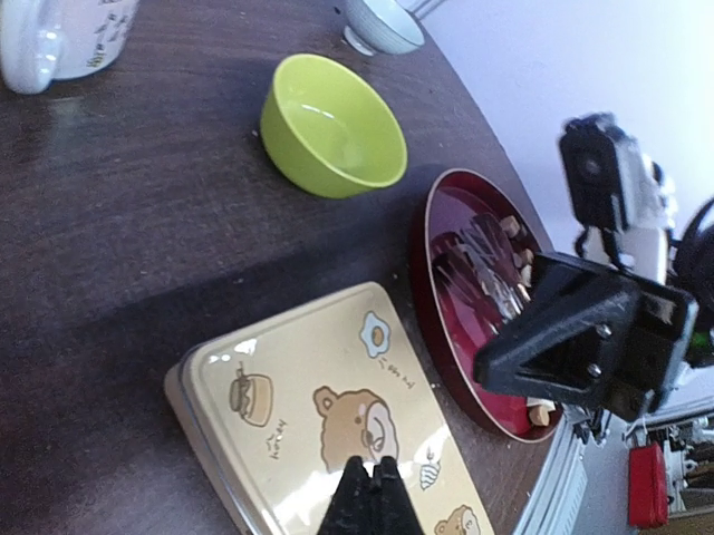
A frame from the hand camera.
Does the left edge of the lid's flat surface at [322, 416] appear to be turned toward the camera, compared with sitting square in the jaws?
Yep.
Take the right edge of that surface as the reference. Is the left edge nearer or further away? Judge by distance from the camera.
Nearer.
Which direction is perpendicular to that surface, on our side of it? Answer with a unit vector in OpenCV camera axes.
[0.63, -0.36, -0.68]
